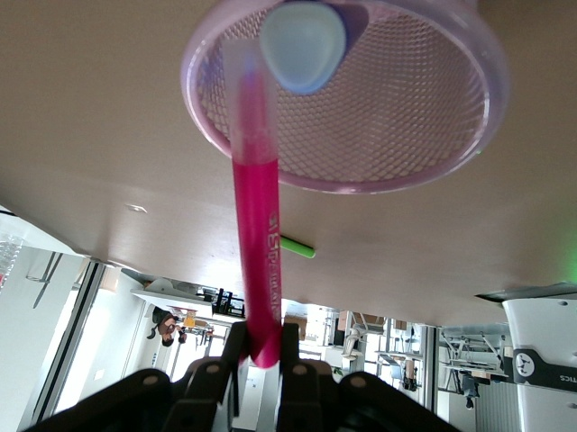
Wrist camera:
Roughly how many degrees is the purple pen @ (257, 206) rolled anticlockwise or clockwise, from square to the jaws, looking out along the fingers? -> 0°
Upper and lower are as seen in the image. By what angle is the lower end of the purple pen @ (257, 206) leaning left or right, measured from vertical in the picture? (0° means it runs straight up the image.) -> right by 4°
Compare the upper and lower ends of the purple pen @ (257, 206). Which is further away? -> lower
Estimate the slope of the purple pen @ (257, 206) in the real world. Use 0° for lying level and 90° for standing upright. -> 39°
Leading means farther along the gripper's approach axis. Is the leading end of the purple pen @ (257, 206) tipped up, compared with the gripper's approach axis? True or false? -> false
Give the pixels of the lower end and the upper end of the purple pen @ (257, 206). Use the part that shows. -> (267, 367) and (246, 39)
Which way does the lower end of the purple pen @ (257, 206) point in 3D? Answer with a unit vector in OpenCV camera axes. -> (0.01, 0.87, 0.49)
